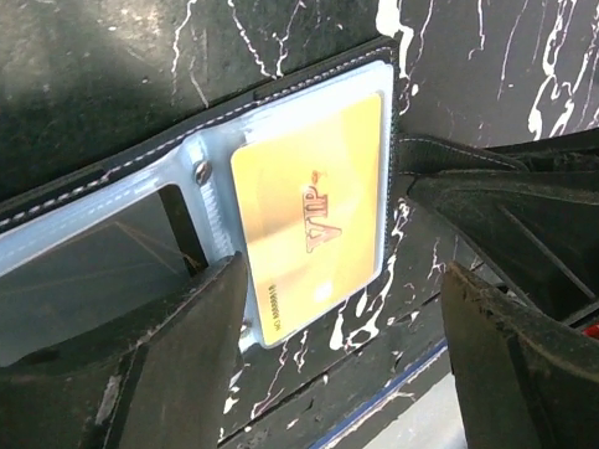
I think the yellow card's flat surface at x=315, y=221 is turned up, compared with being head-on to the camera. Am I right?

No.

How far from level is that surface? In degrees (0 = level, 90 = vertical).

3 deg.

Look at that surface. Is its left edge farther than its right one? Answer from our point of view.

No.

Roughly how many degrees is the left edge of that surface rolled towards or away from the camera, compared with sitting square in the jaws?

41 deg towards.

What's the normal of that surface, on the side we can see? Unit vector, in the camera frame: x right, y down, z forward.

x=0.59, y=0.49, z=-0.64

